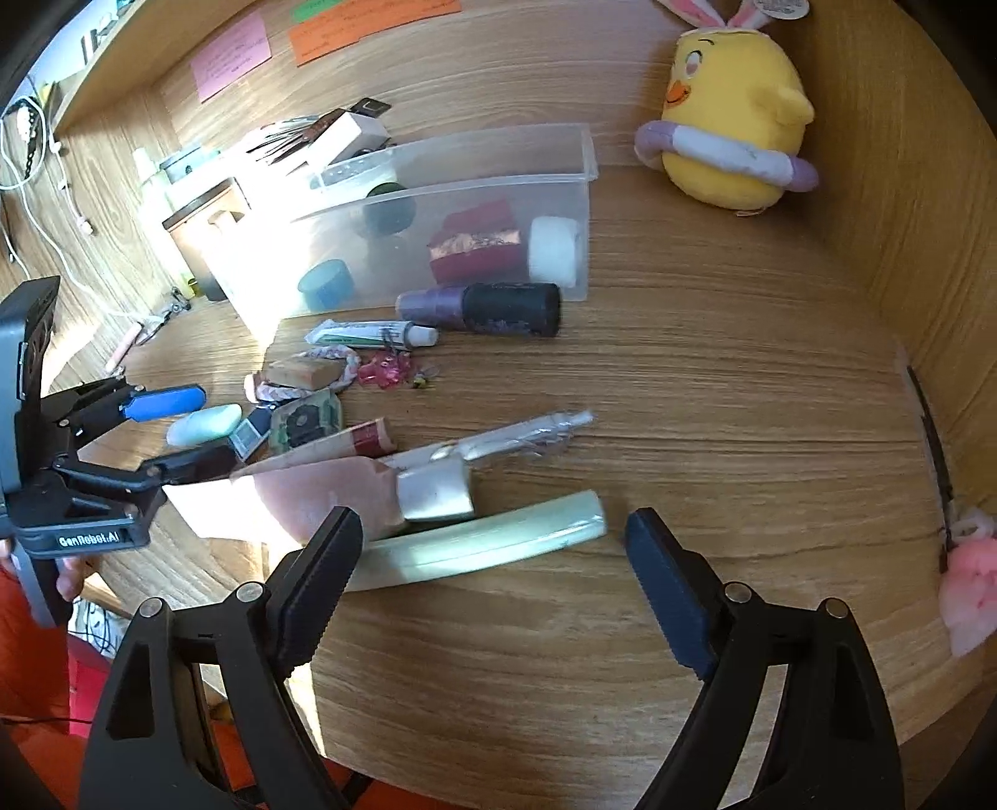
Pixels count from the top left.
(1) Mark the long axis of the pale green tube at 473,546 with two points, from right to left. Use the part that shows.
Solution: 603,510 and 342,572
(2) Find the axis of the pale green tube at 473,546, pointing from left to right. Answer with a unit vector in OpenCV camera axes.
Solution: x=0.96, y=-0.27, z=0.00
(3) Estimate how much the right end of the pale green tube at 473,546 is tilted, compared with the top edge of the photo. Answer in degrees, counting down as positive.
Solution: -14
